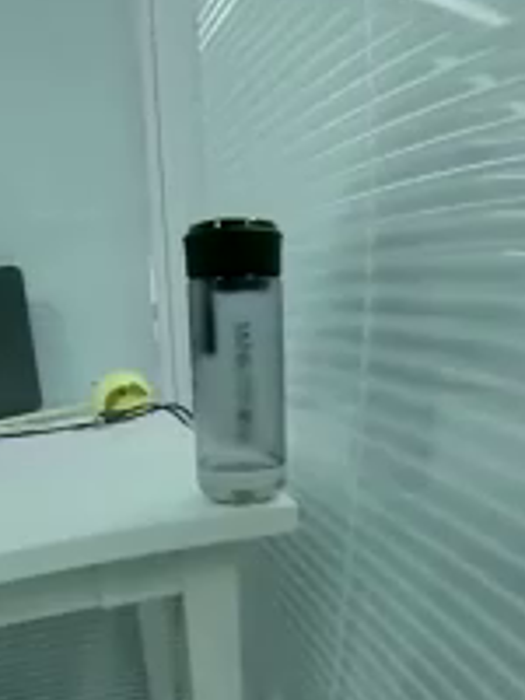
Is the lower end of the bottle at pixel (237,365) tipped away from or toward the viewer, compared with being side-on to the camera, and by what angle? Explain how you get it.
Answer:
Ends: lower (241,502); upper (232,218)
Axis, upper to lower (right, down, forward): x=0.02, y=1.00, z=0.08
Result: 6° away.
